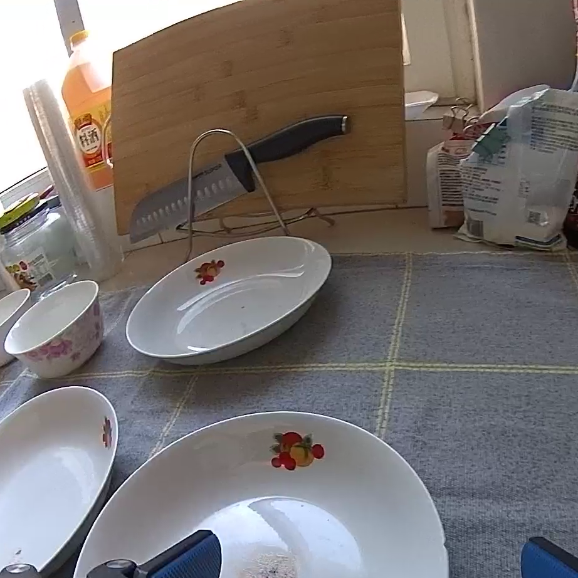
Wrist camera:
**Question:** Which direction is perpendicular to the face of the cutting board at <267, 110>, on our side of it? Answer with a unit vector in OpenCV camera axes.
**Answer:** (-0.44, 0.17, -0.88)

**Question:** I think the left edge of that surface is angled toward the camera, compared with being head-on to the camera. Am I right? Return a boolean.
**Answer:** False

